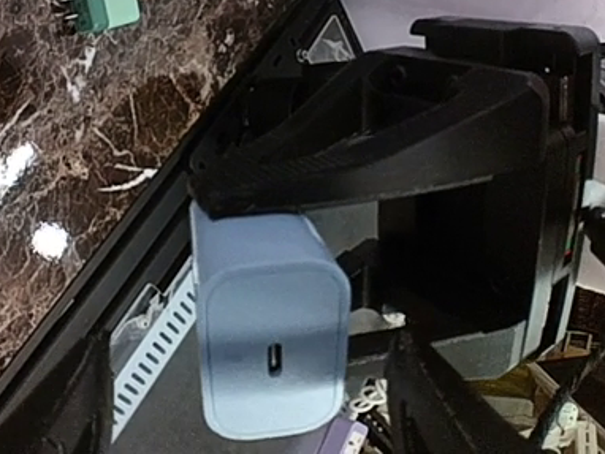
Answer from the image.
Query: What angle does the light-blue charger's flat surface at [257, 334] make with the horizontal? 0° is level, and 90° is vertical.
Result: 41°
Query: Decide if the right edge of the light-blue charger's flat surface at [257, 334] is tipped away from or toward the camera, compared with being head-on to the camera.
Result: away from the camera
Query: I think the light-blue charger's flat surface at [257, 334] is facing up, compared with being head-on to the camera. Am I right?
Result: nope
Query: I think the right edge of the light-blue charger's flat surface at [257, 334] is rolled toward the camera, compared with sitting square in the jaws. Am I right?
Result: nope
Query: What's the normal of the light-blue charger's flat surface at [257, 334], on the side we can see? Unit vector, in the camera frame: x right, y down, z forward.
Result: [0.27, 0.39, -0.88]
